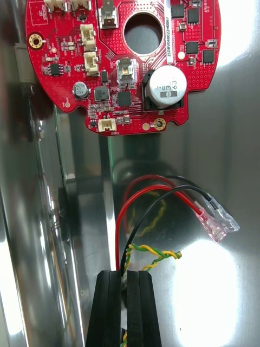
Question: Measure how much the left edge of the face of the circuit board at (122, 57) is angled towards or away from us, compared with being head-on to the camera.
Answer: 3 deg towards us.

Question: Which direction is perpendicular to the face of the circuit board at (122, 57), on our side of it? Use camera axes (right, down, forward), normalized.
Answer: (0.08, 0.18, -0.98)

